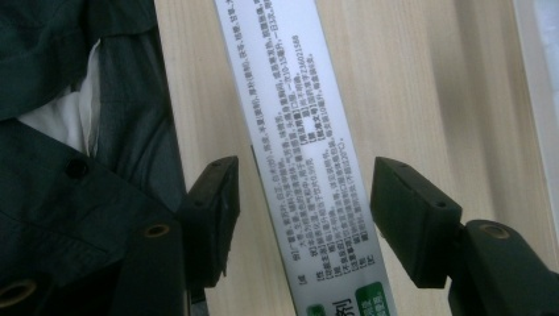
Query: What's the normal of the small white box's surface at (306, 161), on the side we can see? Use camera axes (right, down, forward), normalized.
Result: [0.03, 0.04, -1.00]
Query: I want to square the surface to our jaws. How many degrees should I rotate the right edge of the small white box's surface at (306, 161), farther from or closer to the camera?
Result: Turn it closer to the camera by 1 degree.
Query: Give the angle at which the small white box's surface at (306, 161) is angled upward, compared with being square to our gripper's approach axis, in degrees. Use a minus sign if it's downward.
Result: 16
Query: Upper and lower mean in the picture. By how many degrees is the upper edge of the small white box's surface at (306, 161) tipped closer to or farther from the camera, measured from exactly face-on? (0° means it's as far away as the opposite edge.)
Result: Closer to the camera by 3 degrees.
